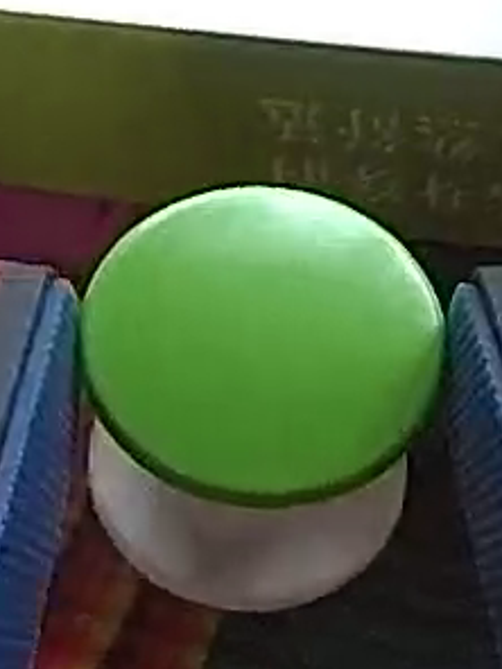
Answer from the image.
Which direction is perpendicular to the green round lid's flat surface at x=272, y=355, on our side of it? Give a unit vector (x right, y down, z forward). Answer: x=-0.09, y=-0.35, z=-0.93
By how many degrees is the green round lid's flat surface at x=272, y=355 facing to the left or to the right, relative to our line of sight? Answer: to the left by 4°
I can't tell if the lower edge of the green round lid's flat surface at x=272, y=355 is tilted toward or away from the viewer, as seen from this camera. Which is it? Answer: toward the viewer
